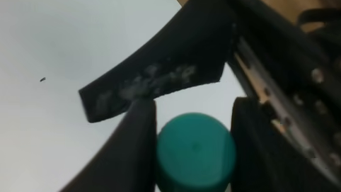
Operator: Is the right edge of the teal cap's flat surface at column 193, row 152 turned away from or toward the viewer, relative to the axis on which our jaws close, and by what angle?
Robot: away by 3°
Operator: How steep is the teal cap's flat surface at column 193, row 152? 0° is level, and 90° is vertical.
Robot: 39°
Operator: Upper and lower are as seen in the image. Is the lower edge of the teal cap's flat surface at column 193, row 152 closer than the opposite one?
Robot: yes
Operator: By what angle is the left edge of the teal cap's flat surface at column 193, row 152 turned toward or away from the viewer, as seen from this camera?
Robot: toward by 4°
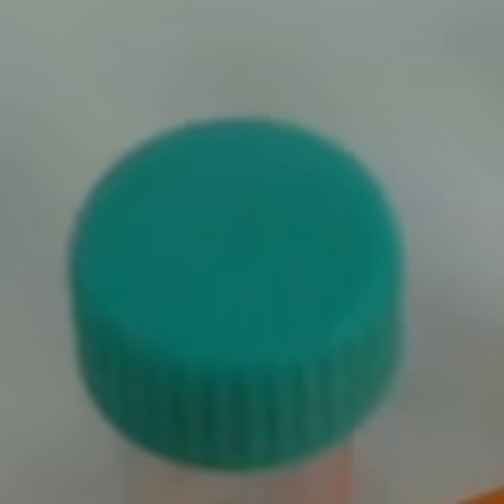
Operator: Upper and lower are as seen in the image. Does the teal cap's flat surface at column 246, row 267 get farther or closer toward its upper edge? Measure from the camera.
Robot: farther
